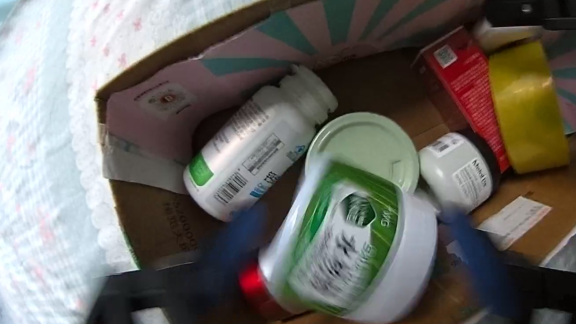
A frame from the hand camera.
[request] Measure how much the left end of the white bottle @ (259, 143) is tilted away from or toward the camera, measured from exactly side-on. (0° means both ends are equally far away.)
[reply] Away from the camera by 4°
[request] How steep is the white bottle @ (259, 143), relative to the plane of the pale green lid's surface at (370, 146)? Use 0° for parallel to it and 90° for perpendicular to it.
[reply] 2°
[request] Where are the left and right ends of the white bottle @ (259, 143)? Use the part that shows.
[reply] (198, 204) and (324, 83)
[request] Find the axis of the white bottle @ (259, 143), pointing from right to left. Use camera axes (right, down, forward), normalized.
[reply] x=-0.72, y=0.69, z=0.03
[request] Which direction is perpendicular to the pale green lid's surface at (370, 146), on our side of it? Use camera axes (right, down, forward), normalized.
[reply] x=-0.12, y=-0.01, z=-0.99
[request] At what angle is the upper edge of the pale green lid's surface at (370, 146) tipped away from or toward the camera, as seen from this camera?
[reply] Away from the camera by 4°
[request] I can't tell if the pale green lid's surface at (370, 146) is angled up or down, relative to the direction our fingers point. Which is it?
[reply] Up
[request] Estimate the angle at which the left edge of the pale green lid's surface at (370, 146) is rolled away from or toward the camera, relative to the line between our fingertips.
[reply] Toward the camera by 6°
